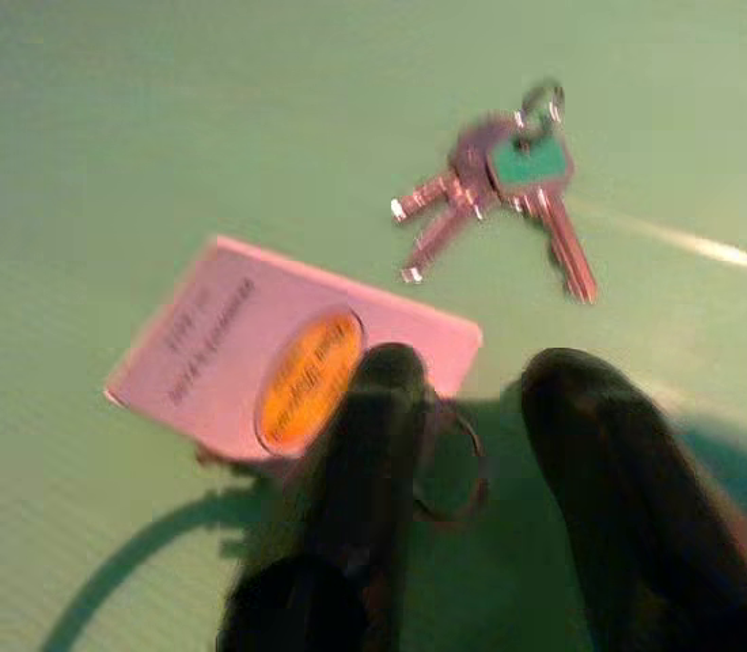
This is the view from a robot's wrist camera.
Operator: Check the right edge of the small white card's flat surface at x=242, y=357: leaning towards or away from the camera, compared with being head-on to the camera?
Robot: Towards.
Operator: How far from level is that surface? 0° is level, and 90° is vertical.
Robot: 5 degrees.
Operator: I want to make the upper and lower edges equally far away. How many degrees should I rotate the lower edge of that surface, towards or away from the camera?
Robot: Turn it away from the camera by 27 degrees.
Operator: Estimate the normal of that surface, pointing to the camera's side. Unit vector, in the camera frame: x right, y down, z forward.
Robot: x=-0.30, y=-0.44, z=-0.85
